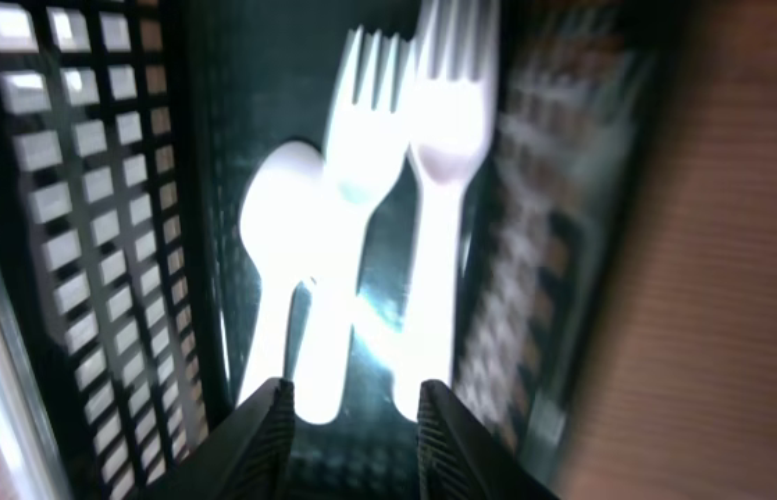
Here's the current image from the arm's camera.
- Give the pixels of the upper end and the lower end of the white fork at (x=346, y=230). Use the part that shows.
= (x=381, y=32) and (x=312, y=423)
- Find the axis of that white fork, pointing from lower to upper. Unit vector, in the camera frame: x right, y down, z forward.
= (0.20, -0.88, -0.44)
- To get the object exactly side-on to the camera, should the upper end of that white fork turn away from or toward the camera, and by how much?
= Turn it 30° away from the camera
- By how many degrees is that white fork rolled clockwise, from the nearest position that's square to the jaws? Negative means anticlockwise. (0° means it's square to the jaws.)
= 9
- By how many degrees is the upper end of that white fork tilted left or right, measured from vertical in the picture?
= 10° right
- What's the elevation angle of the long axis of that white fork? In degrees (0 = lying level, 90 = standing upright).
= 3°
